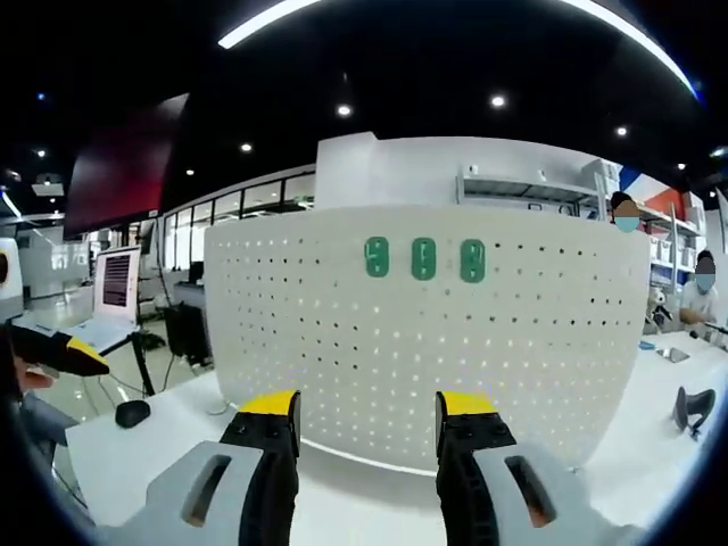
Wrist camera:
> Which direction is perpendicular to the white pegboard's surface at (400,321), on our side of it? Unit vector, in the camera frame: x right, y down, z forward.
x=-0.36, y=0.06, z=-0.93
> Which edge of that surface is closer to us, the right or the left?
the right edge
